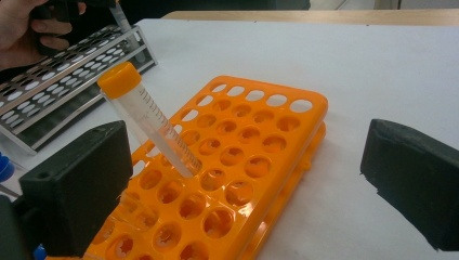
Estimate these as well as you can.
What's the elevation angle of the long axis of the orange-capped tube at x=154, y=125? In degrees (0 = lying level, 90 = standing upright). 81°
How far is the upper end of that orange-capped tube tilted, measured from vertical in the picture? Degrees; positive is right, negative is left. -39
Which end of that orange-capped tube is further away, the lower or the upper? the lower end
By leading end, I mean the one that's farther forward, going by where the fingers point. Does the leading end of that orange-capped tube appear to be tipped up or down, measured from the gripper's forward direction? down
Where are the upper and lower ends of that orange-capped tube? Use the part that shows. x=109, y=70 and x=195, y=175
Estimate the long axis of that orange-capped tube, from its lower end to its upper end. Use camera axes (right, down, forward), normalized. [-0.39, -0.70, -0.60]
